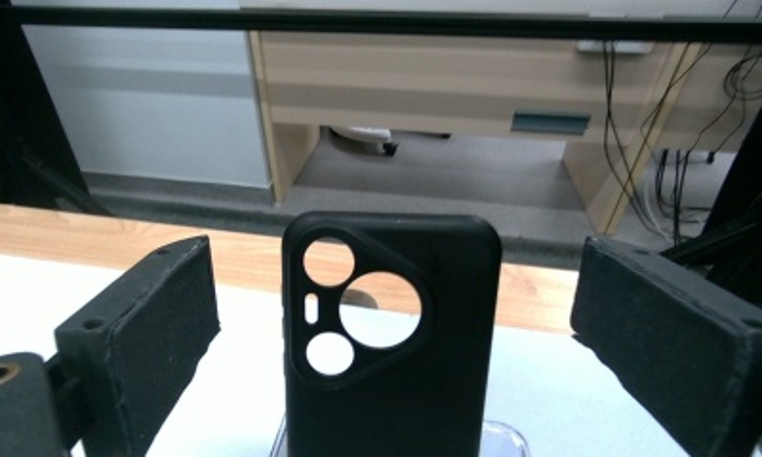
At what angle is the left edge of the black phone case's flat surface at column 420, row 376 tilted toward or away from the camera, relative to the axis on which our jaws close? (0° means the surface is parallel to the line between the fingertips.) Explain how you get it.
Normal (right, down, forward): (0.08, 0.24, -0.97)
Line between the fingertips: (1.00, 0.01, 0.06)
Result: Toward the camera by 1 deg.
